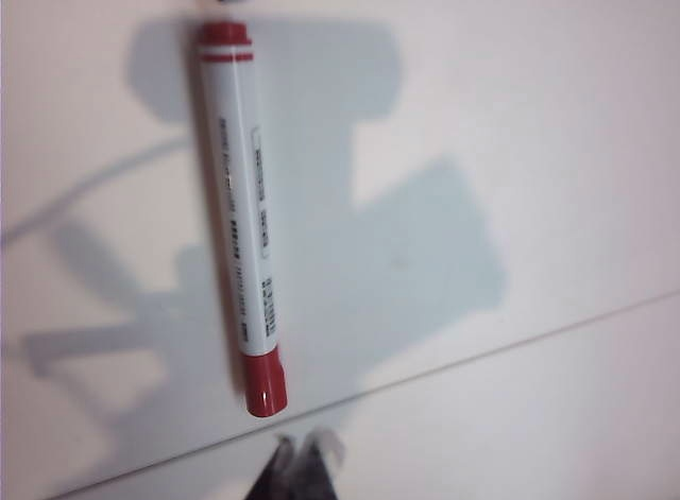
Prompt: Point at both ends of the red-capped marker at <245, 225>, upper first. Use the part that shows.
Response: <222, 21> and <266, 416>

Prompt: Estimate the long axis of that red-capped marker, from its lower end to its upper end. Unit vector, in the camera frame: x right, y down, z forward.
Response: x=-0.01, y=-0.89, z=-0.46

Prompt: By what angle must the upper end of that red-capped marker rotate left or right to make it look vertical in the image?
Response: Turn it right by 6°

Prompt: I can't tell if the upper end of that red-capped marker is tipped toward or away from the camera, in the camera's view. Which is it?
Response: Toward the camera

